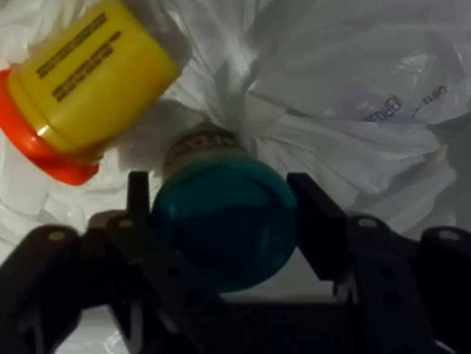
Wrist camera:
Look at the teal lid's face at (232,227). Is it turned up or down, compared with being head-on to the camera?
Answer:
down
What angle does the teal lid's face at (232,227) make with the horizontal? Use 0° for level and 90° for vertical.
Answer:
25 degrees
